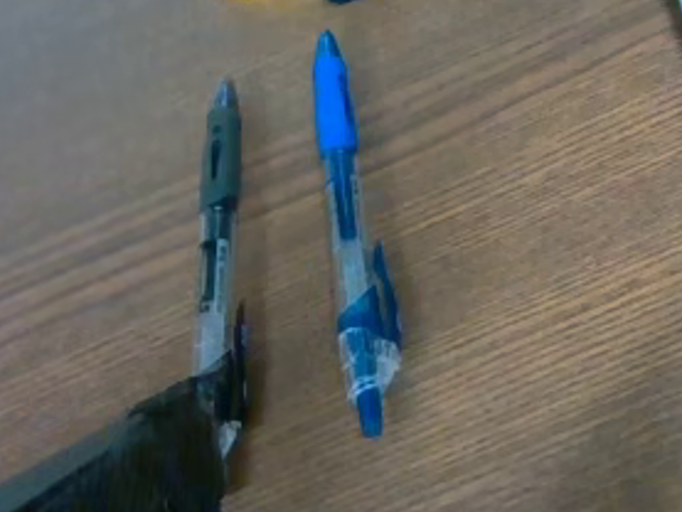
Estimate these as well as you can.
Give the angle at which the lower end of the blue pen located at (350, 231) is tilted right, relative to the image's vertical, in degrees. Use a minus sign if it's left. 10
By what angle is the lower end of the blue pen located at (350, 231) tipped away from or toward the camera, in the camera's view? 35 deg toward
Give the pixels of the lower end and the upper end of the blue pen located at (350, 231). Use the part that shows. (385, 434) and (318, 33)
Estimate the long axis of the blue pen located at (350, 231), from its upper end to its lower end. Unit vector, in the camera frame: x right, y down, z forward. [0.14, 0.85, -0.51]
